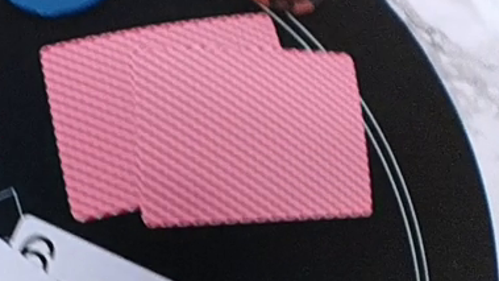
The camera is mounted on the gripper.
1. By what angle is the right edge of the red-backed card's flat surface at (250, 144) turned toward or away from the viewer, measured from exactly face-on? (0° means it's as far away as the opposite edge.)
18° away from the viewer
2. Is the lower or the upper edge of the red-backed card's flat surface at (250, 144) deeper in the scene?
the upper edge
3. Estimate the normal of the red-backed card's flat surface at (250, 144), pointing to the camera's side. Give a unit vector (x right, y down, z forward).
x=0.30, y=-0.22, z=-0.93
